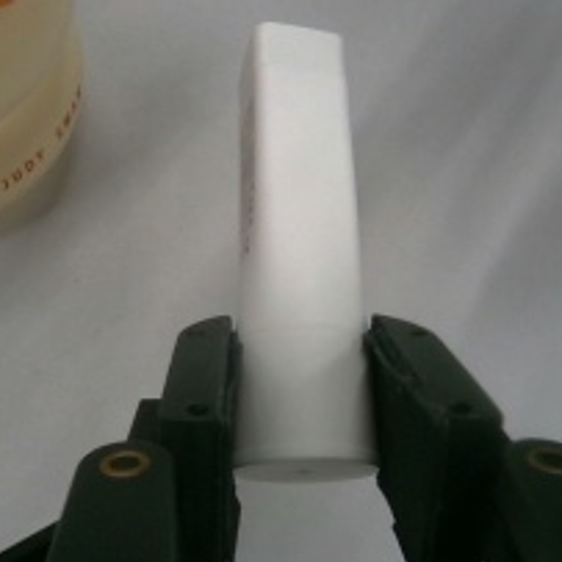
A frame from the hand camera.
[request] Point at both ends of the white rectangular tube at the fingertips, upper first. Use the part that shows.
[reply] (298, 23) and (303, 480)
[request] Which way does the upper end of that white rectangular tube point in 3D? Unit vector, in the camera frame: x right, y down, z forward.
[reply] (0.00, -0.90, 0.43)
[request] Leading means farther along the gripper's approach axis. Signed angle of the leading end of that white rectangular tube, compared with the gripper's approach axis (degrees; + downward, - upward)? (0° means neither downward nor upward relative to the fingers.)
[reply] -52
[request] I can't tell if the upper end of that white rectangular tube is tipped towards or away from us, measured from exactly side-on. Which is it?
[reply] Away from us
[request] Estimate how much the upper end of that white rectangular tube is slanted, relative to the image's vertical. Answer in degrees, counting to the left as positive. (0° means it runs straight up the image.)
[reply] 1
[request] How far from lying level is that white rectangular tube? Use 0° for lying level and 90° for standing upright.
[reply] 2°
